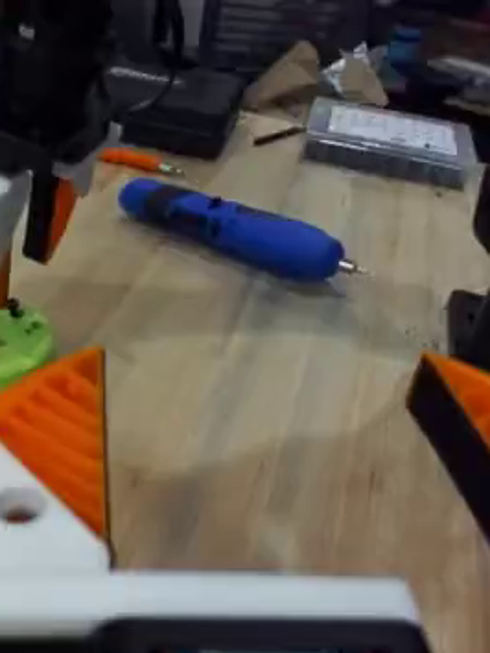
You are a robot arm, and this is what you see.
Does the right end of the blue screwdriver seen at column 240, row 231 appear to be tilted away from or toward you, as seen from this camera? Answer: Toward
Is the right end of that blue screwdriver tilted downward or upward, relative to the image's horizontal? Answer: Down
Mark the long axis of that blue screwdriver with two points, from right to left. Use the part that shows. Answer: column 364, row 277 and column 122, row 188
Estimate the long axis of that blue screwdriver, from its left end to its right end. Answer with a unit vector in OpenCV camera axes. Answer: x=0.88, y=0.39, z=-0.26
